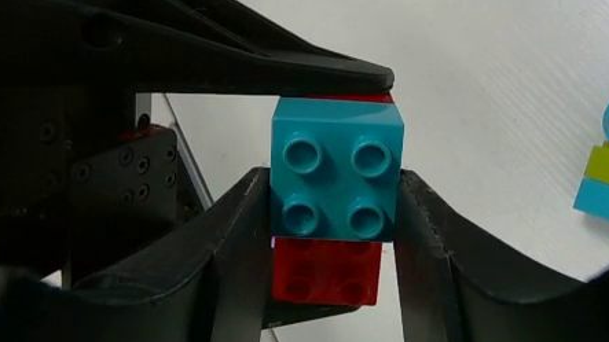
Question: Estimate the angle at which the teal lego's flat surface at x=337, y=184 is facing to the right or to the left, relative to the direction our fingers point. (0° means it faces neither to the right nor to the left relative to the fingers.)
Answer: 4 degrees to the right

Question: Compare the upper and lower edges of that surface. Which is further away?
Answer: the lower edge

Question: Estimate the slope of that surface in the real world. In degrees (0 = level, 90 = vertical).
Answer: 44 degrees

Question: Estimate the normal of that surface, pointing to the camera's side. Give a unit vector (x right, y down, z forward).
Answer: x=-0.01, y=0.29, z=-0.96

